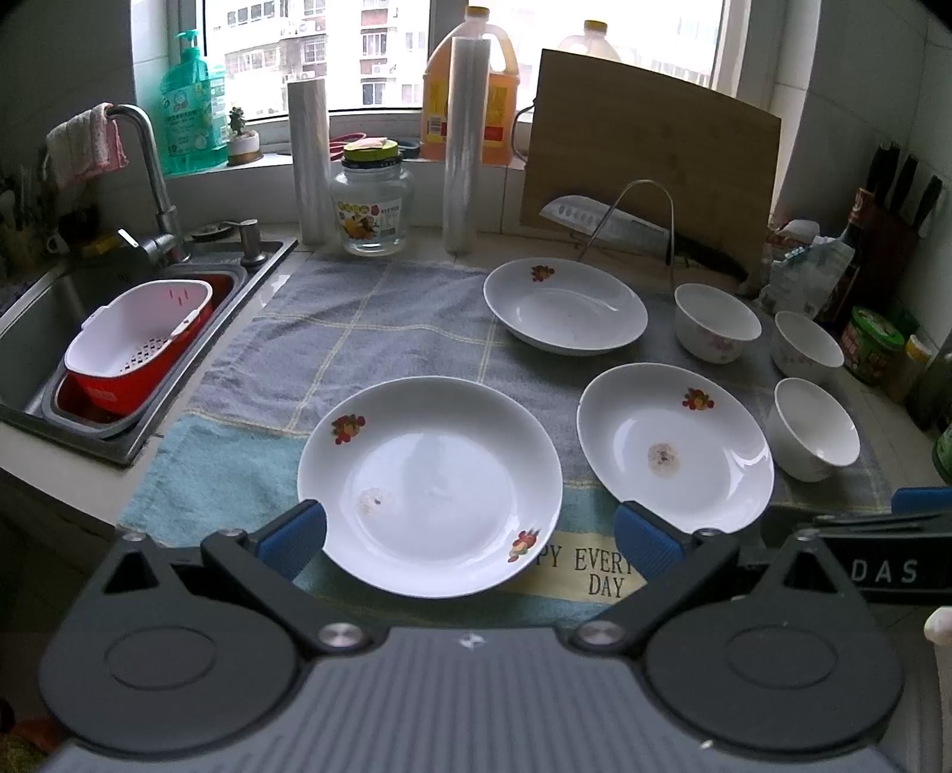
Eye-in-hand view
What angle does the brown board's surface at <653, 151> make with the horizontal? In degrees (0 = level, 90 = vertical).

72 deg

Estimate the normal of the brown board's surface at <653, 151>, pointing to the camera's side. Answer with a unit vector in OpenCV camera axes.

[-0.09, 0.42, -0.90]

